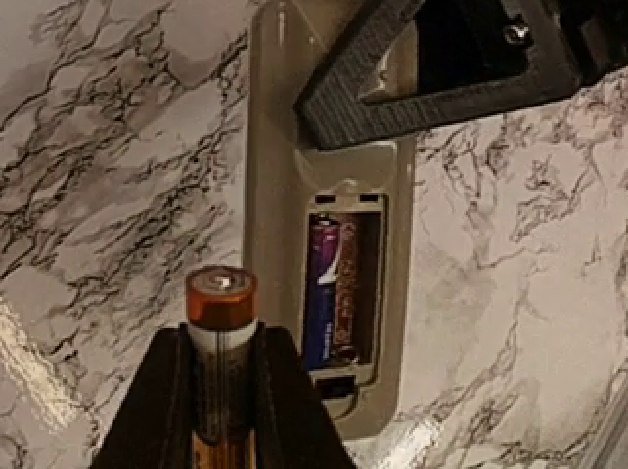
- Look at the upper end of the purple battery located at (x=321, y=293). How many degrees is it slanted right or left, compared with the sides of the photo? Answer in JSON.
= {"direction": "right", "degrees": 4}
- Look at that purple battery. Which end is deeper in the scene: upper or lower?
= Lower.
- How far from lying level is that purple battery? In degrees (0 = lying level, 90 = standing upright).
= 29°.
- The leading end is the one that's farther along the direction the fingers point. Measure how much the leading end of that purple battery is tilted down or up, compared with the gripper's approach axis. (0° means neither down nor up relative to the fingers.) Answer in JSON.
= {"direction": "up", "degrees": 57}
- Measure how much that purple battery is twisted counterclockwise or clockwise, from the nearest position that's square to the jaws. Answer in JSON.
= {"direction": "clockwise", "degrees": 4}
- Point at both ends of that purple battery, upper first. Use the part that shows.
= (x=326, y=215) and (x=315, y=370)
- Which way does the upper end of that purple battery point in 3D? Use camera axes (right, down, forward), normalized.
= x=0.05, y=-0.98, z=-0.17
